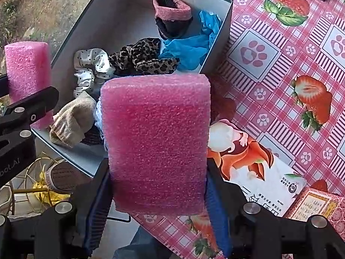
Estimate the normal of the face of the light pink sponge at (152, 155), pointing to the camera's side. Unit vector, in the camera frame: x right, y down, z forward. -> (0.00, 0.32, -0.95)
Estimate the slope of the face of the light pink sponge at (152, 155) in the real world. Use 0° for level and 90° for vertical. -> 25°
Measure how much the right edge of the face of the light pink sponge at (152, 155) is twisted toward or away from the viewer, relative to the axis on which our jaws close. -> Toward by 3°
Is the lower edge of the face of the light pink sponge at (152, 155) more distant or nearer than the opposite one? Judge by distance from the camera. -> More distant
